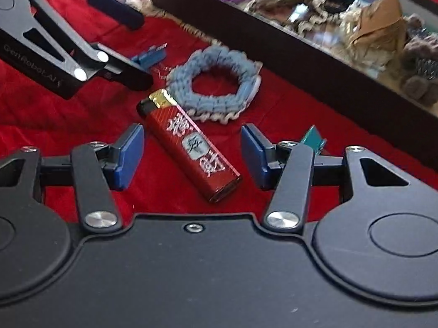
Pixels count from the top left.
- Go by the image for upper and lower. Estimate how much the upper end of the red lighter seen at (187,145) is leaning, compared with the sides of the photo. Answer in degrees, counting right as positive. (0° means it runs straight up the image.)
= -39
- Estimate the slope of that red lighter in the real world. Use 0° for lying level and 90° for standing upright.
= 2 degrees.
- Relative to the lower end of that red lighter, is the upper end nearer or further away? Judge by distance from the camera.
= Further away.
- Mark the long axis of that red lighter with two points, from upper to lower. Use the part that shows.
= (148,95) and (228,193)
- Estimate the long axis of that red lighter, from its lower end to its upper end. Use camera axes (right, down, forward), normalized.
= (-0.62, -0.73, 0.29)
